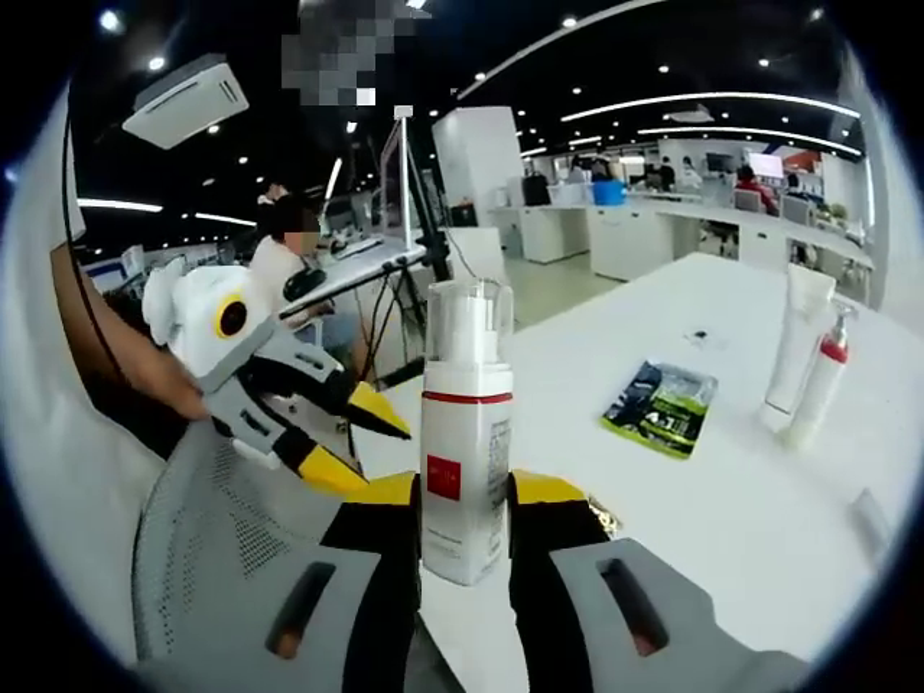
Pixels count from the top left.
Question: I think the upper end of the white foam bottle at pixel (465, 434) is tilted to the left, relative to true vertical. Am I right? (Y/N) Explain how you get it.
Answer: Ends: upper (473, 280); lower (455, 585)
Axis, lower to upper (right, down, forward): x=0.06, y=-1.00, z=0.04
Up: x=-0.19, y=-0.87, z=-0.46
Result: N

